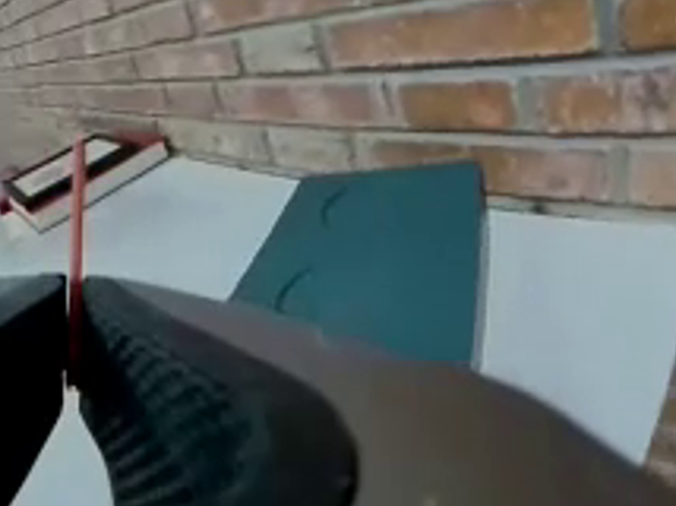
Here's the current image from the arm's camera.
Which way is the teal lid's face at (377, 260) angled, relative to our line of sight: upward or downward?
up
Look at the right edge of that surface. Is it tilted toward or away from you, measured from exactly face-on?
toward
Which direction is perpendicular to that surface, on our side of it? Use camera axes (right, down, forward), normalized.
[-0.20, -0.78, -0.60]
